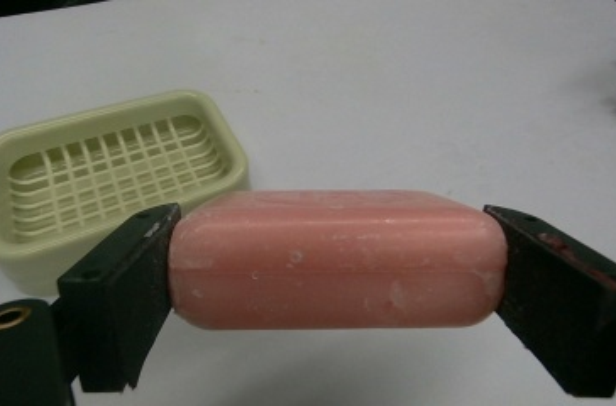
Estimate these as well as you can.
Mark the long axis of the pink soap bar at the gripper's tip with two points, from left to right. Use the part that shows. (x=168, y=266) and (x=508, y=281)
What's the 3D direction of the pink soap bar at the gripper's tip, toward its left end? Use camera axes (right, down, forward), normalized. x=-1.00, y=-0.05, z=-0.06
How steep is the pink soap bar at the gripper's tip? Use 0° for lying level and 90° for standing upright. 2 deg
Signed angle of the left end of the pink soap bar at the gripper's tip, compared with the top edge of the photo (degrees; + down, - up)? -2
